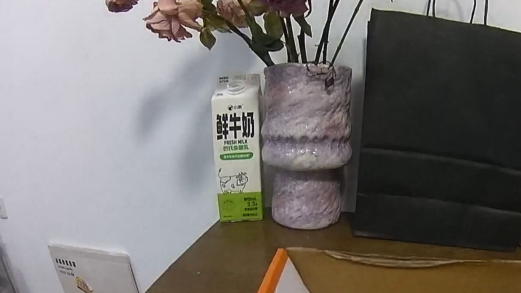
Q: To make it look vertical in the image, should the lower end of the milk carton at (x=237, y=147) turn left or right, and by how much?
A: turn it left by 3 degrees
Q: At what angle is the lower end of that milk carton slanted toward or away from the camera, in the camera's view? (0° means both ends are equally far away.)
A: away by 7 degrees
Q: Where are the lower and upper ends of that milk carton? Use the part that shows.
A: (x=243, y=221) and (x=234, y=75)
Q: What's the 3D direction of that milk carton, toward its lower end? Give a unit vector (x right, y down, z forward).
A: (0.06, 0.99, 0.13)
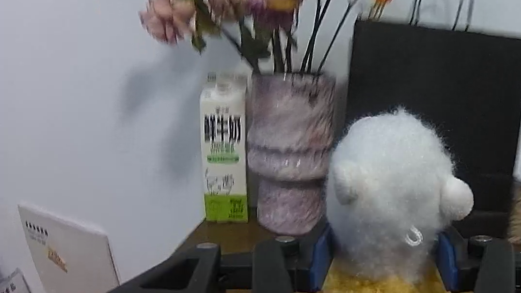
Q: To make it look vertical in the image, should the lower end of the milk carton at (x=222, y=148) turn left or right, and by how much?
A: turn it left by 1 degree
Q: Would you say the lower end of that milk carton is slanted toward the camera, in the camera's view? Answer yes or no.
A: no
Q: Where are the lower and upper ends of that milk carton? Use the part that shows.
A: (x=226, y=222) and (x=223, y=74)
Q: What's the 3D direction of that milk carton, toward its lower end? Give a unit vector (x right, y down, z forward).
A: (0.00, 0.98, 0.22)
